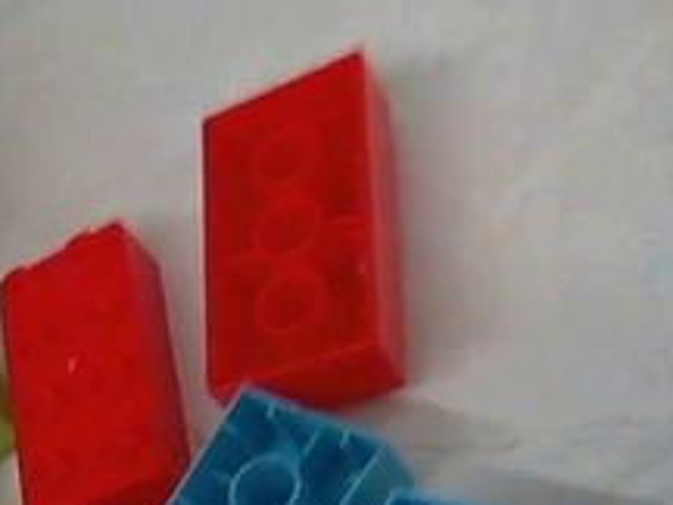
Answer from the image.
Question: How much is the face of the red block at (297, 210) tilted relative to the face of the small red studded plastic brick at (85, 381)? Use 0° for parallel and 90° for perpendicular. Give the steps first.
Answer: Normal (right, down, forward): (-0.33, -0.45, -0.83)
Other normal: (-0.31, -0.48, -0.82)
Result: 2°

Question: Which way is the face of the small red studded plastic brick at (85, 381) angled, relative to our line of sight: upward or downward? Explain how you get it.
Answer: Normal (right, down, forward): (-0.31, -0.48, -0.82)
Result: up

